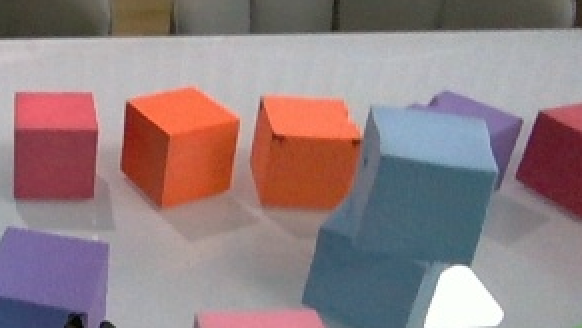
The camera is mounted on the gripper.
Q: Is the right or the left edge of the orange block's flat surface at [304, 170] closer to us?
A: Left.
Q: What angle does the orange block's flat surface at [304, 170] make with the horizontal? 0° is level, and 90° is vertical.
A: 88 degrees.
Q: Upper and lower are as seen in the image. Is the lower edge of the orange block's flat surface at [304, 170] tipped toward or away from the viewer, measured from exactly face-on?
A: Away.
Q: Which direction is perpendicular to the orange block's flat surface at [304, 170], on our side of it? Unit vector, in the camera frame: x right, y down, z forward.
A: (0.15, 0.54, -0.83)
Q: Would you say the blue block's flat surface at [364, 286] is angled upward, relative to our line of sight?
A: Nope.
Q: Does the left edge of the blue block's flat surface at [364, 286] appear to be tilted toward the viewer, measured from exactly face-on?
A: Nope.
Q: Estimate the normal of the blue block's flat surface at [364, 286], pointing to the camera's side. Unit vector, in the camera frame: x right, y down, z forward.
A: (-0.43, 0.40, -0.81)
